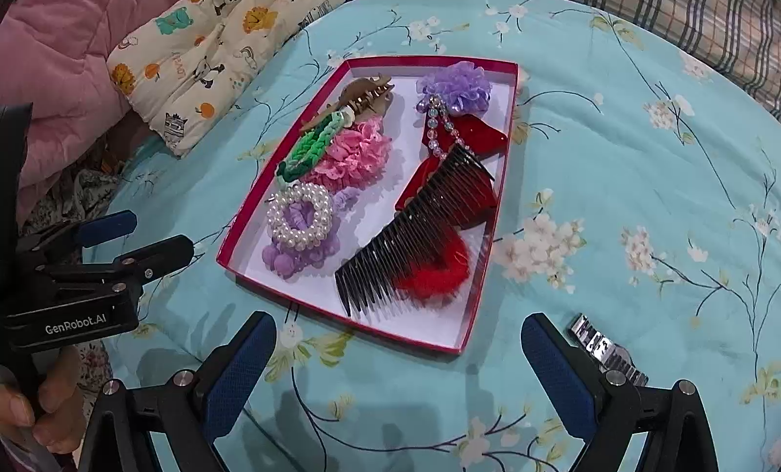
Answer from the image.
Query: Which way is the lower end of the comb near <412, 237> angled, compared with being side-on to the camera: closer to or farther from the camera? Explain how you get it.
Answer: Ends: lower <340, 309>; upper <483, 163>
Axis, upper to lower (right, down, forward): (-0.67, 0.70, 0.24)
Result: farther
